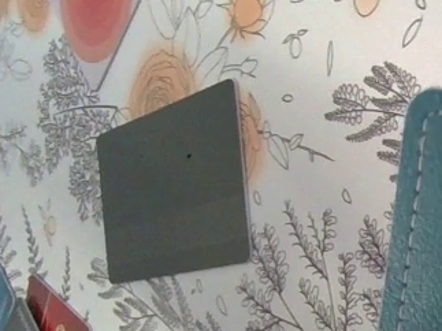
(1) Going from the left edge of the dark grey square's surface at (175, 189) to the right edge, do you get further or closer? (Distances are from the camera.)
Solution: Closer
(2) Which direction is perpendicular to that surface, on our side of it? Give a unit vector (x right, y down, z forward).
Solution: (-0.86, -0.07, -0.50)
